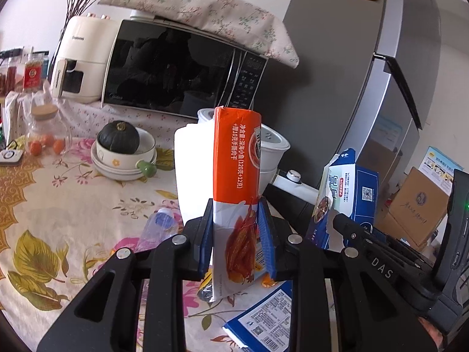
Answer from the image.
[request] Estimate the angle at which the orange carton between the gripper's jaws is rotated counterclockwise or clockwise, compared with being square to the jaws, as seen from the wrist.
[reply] CW by 2 deg.
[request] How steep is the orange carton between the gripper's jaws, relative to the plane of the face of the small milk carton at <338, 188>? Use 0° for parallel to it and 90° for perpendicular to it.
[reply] 19 deg.
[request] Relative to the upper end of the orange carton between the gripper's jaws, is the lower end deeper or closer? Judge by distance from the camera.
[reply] Deeper.
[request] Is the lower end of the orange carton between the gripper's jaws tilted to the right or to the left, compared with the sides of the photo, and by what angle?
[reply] Left by 2 deg.
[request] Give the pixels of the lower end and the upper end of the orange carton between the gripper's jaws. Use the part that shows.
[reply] <232, 301> and <240, 107>
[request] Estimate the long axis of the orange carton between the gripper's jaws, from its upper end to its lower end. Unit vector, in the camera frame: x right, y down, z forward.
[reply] x=-0.04, y=0.99, z=0.12
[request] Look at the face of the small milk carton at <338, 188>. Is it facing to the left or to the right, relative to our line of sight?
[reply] Left.
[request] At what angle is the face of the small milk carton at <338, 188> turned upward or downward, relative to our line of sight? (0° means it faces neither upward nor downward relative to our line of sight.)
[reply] Up by 18 deg.
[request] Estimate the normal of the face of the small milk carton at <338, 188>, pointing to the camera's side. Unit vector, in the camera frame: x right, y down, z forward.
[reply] x=-0.89, y=-0.32, z=-0.34
